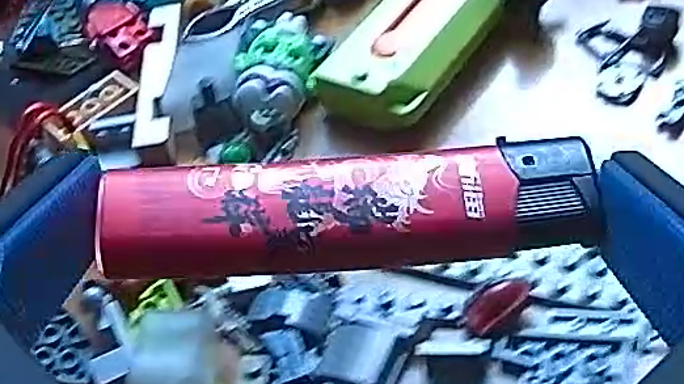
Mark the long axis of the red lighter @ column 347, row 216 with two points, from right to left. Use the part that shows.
column 601, row 188 and column 92, row 231
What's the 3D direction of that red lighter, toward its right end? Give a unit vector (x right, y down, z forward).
x=1.00, y=-0.08, z=0.04
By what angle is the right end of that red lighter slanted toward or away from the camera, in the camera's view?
Away from the camera by 3 degrees
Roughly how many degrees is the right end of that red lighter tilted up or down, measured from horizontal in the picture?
Up by 5 degrees
